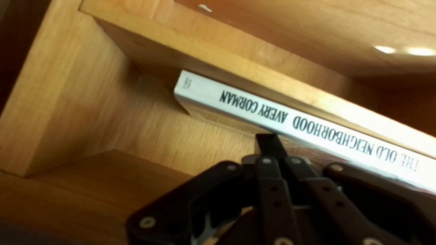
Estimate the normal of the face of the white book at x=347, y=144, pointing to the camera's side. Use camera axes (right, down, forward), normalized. x=0.03, y=0.10, z=-0.99
